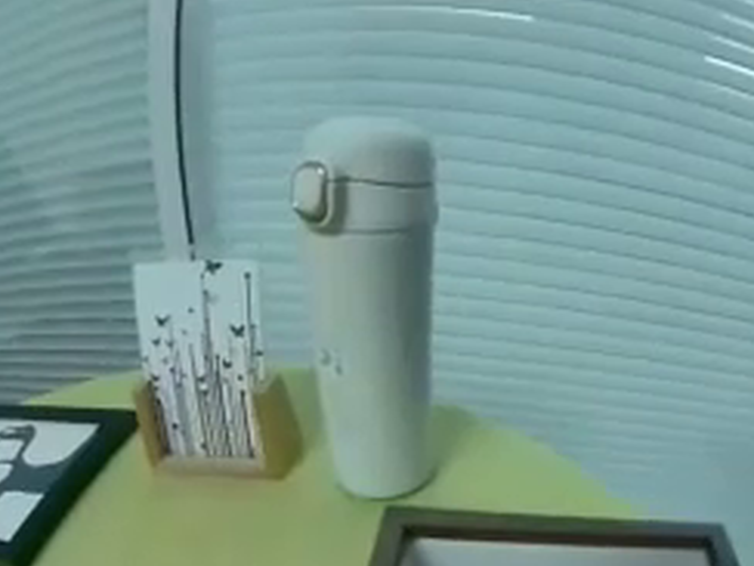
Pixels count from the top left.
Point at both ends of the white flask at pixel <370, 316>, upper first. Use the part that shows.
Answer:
<368, 119> and <389, 498>
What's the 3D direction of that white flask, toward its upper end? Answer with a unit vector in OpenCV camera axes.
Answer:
x=-0.03, y=-0.94, z=-0.34
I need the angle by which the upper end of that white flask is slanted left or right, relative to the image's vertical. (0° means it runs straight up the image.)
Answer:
3° left
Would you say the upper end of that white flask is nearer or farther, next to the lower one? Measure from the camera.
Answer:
Nearer
